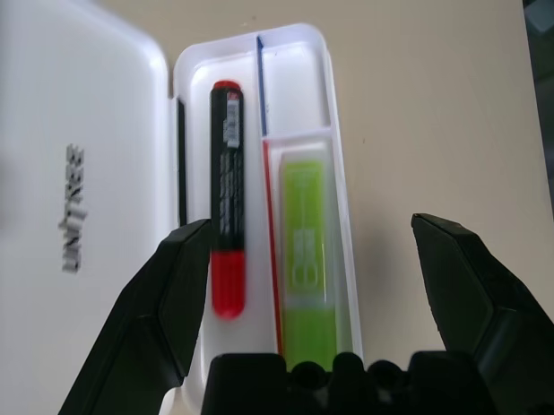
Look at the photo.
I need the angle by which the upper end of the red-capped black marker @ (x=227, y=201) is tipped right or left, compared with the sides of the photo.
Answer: 0 degrees
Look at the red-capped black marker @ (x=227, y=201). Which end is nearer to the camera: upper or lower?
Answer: lower
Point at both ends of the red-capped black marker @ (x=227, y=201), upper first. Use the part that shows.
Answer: (x=227, y=80) and (x=228, y=318)
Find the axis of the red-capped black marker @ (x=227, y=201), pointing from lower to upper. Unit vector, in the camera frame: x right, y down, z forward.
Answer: (-0.03, -0.98, 0.19)
